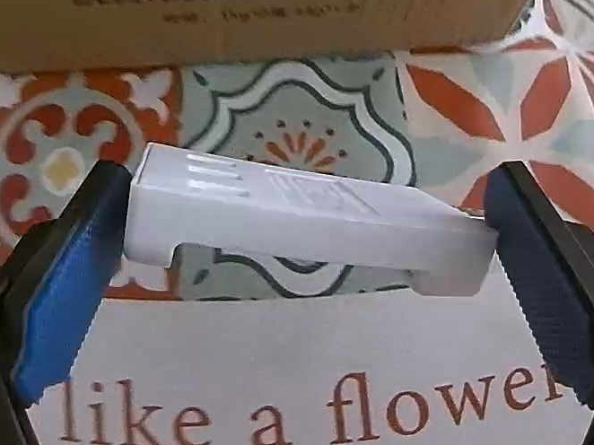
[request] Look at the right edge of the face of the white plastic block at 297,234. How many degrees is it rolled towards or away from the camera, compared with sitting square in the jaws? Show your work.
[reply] Normal (right, down, forward): (0.08, 0.51, -0.86)
Line between the fingertips: (1.00, 0.01, -0.01)
Result: 5° away from the camera.
